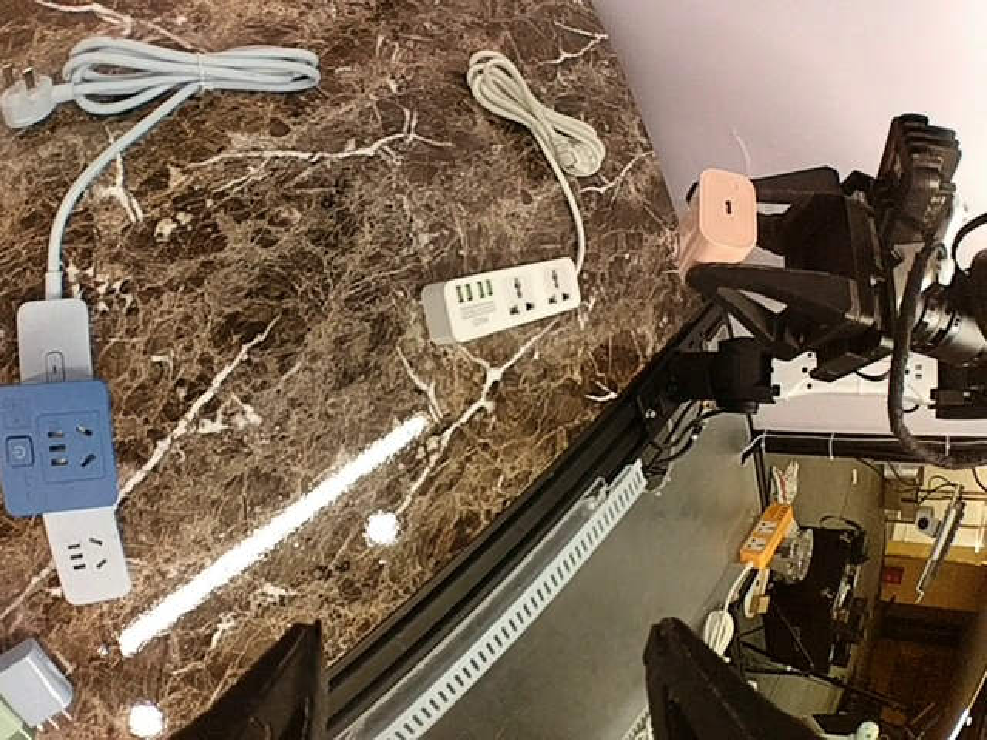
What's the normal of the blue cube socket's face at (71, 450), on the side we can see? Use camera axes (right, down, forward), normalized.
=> x=0.67, y=0.00, z=-0.74
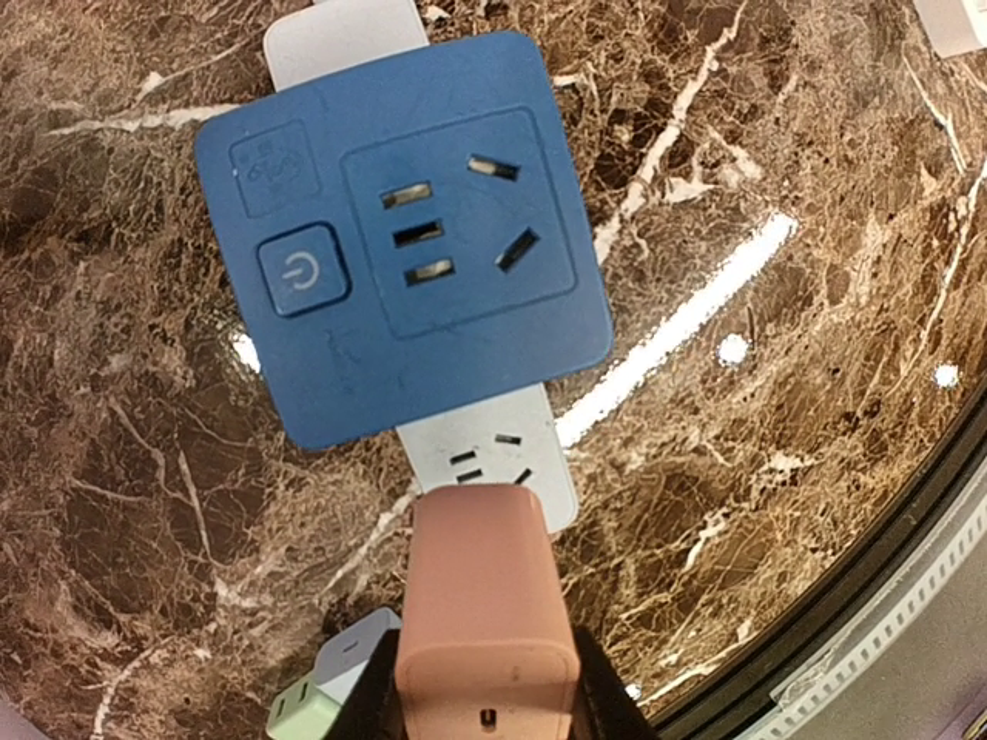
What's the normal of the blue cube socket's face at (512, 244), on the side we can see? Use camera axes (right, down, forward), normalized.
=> x=0.14, y=0.25, z=-0.96
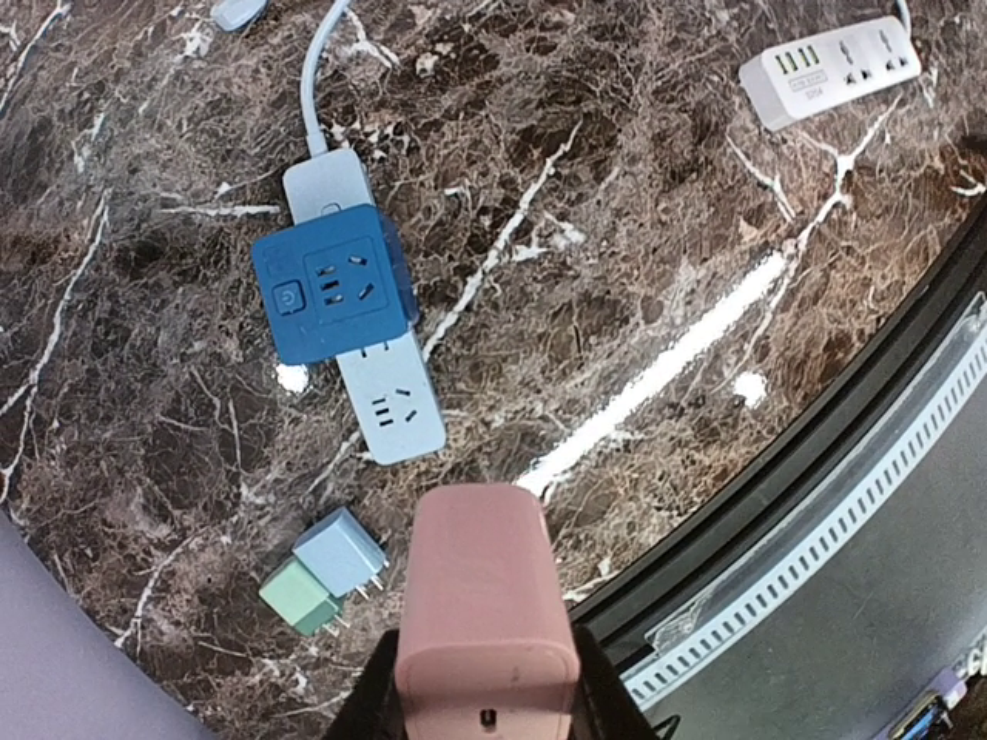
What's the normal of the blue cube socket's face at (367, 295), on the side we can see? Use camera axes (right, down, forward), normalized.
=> x=0.06, y=0.18, z=-0.98
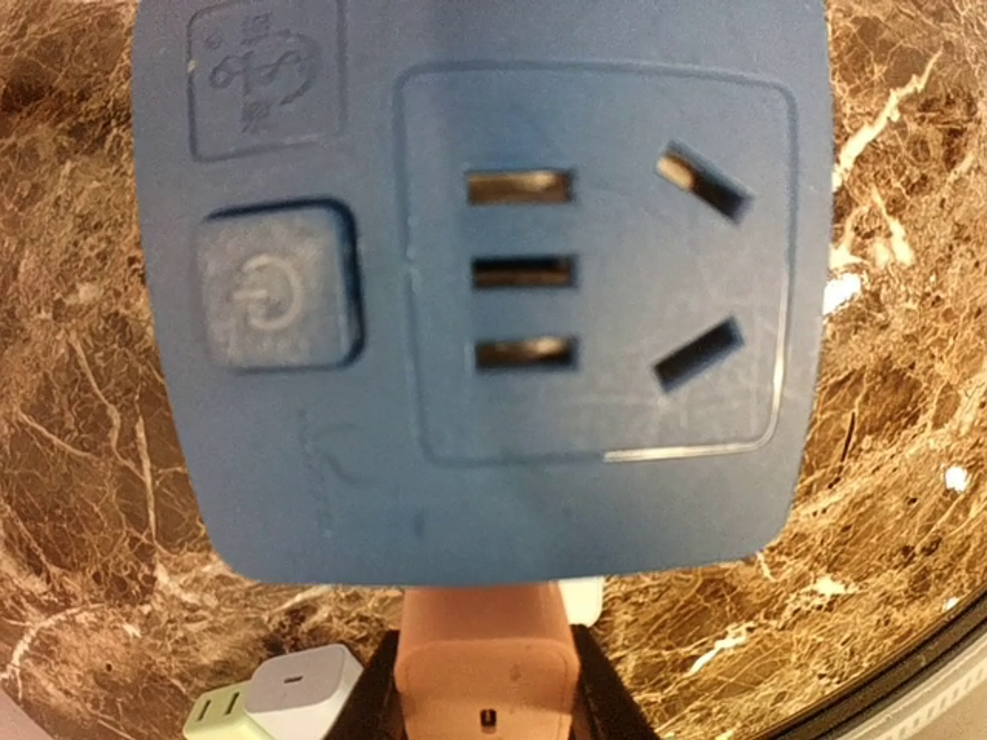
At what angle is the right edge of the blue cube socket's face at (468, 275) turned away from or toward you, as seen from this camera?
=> 0 deg
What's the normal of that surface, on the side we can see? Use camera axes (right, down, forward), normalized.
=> x=0.04, y=0.31, z=-0.95
